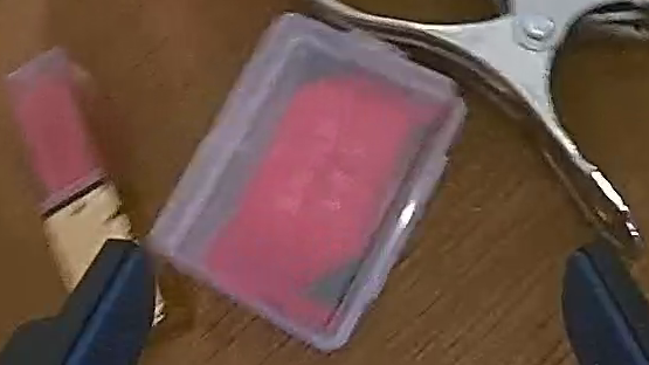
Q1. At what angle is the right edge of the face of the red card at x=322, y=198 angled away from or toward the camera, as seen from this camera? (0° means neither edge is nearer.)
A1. 12° toward the camera.

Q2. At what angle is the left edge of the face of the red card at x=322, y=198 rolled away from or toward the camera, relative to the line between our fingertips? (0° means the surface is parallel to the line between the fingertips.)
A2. 10° away from the camera.

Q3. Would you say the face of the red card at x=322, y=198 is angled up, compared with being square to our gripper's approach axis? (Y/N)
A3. Y

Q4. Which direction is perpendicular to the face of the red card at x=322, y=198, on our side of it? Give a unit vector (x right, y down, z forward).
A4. x=-0.20, y=-0.13, z=-0.97

